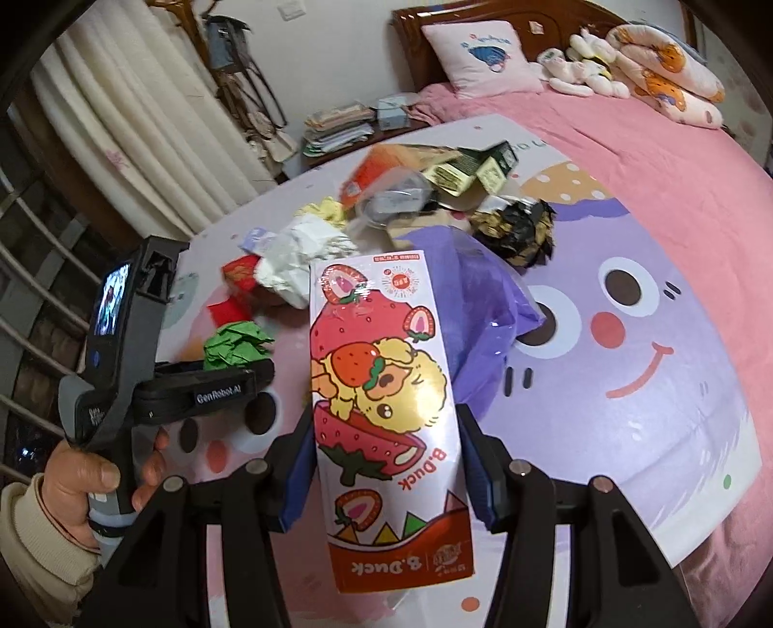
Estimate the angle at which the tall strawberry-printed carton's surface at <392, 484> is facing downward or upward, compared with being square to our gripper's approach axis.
42 deg up
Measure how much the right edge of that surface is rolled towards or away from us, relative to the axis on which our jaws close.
1 deg towards
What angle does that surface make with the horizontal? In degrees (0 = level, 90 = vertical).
16 deg
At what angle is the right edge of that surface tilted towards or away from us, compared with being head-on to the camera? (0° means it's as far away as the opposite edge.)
0 deg
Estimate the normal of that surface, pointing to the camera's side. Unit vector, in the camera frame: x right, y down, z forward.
[-0.01, -0.51, -0.86]
